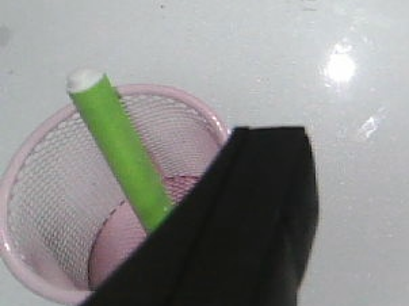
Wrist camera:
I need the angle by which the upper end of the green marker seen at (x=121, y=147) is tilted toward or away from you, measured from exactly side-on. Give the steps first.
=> Ends: upper (x=78, y=69); lower (x=162, y=224)
Axis, lower to upper (right, down, forward): [-0.37, -0.75, -0.54]
Result: 30° toward me
